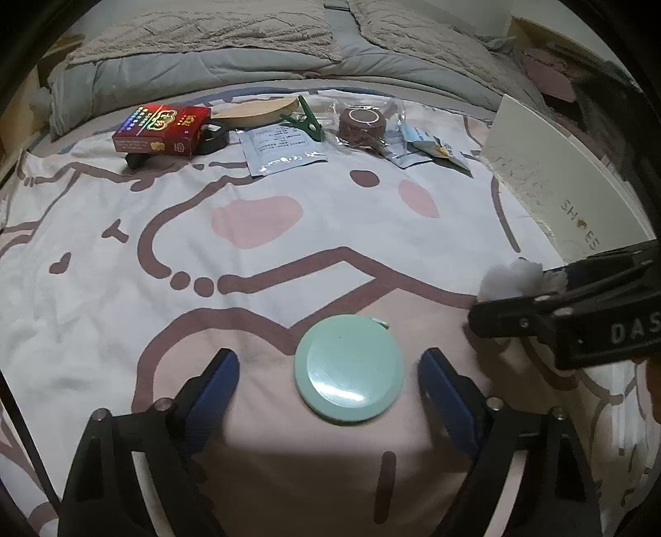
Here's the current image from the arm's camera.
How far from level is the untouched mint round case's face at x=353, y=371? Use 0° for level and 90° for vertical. 2 degrees
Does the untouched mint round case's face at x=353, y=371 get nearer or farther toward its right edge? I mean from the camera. farther
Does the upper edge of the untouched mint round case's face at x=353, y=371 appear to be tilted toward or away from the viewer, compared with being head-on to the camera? away
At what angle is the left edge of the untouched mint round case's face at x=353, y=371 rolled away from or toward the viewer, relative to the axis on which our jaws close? 5 degrees toward
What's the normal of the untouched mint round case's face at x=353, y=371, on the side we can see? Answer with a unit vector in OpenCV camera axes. (0.12, -0.57, -0.82)
